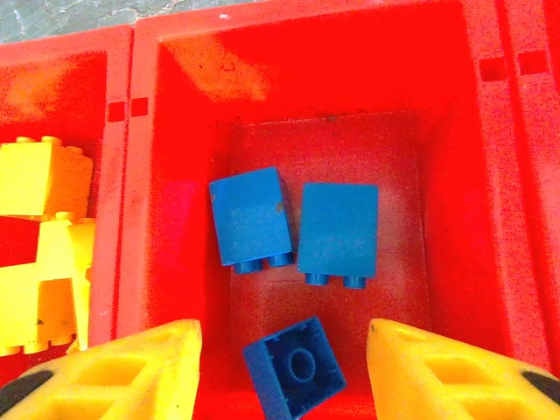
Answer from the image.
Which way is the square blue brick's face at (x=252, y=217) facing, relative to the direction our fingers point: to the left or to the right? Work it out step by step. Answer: Normal (right, down, forward): [-0.18, -0.16, -0.97]
Fingers: [0.01, -0.44, 0.90]
Result: To the left
